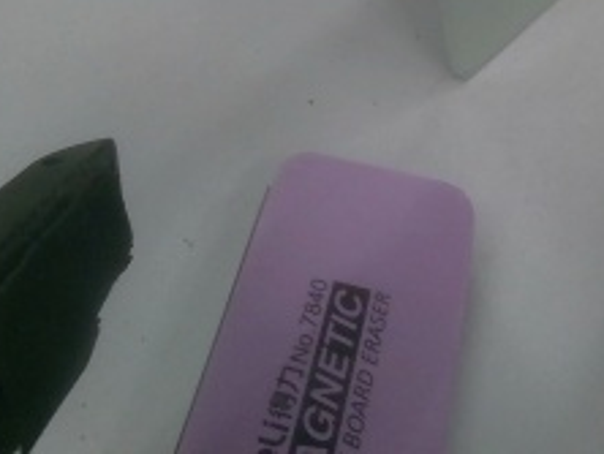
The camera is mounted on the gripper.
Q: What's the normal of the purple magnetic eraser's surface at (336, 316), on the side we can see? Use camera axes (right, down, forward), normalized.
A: x=0.00, y=-0.40, z=-0.92
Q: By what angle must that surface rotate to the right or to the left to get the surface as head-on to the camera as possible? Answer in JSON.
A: {"turn": "left", "degrees": 3}
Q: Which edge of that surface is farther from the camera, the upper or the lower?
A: The upper edge.
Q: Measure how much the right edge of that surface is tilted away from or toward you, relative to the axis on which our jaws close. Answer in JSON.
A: {"direction": "away", "degrees": 2}
